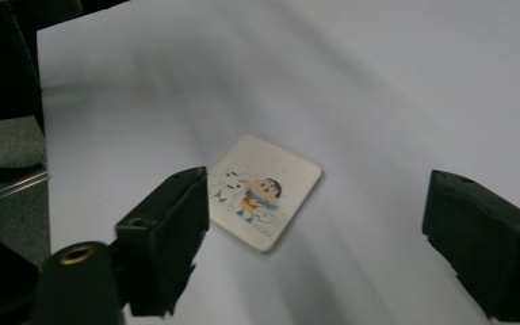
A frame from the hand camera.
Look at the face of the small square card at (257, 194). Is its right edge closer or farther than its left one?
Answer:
closer
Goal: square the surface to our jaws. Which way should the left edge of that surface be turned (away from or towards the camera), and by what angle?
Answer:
turn it 8 degrees towards the camera
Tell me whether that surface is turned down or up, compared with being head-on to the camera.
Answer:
up
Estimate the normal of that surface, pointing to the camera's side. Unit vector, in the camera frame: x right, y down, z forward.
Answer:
(-0.21, -0.58, -0.79)
